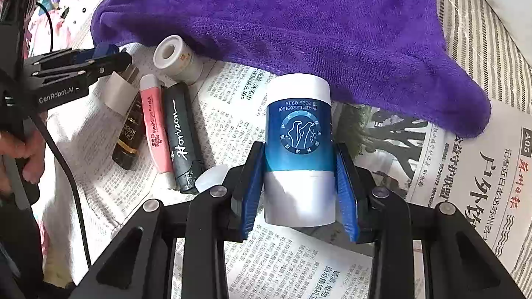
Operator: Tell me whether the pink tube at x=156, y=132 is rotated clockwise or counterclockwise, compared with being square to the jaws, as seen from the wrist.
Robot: CCW
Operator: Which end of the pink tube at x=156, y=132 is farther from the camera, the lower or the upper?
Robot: Upper
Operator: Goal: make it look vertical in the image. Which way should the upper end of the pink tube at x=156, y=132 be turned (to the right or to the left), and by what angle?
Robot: Turn it right by 10°
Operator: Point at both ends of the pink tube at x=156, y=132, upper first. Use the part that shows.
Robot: x=149, y=74 and x=170, y=189
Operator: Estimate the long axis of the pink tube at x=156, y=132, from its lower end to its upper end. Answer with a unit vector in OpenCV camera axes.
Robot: [-0.34, -0.93, 0.13]
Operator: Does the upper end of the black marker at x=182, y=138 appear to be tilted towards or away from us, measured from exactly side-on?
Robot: Away
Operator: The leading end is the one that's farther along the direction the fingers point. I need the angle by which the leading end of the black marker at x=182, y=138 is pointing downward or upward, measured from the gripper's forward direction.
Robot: Up by 48°
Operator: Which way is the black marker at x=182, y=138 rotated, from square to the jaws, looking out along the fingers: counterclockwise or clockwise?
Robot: CCW
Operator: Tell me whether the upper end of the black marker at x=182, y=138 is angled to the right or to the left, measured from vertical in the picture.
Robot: Left
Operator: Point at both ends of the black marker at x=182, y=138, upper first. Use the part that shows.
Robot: x=176, y=82 and x=194, y=193
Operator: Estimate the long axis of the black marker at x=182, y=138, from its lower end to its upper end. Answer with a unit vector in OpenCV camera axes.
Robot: [-0.30, -0.92, 0.25]
